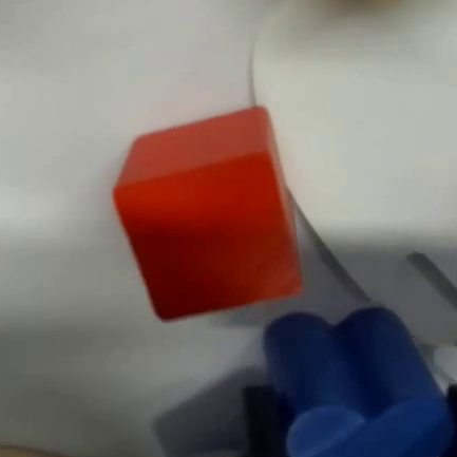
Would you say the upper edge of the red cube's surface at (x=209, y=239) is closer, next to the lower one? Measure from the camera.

Yes

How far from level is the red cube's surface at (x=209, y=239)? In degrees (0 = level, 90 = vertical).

3°

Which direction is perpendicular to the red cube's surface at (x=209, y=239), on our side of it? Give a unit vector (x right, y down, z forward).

(0.05, 0.37, -0.93)

